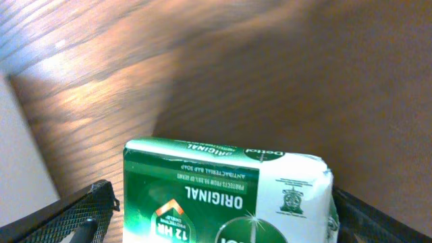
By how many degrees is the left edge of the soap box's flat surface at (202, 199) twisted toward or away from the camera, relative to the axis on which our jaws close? 17° away
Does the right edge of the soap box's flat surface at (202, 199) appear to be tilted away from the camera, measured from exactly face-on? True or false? false
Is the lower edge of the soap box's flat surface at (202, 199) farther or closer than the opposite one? farther
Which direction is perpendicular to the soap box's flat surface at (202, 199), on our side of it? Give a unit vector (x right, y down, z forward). [-0.29, 0.08, -0.95]
